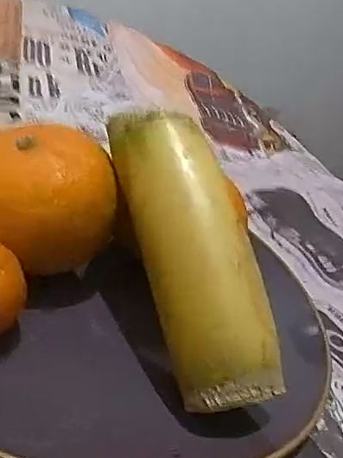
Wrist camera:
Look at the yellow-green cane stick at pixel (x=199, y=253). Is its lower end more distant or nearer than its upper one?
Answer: Nearer.
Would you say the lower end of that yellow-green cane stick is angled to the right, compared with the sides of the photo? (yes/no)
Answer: Yes.
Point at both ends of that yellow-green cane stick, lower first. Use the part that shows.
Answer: (x=241, y=408) and (x=145, y=103)
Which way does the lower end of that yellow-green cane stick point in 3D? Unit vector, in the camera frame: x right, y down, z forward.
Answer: x=0.26, y=0.88, z=-0.39
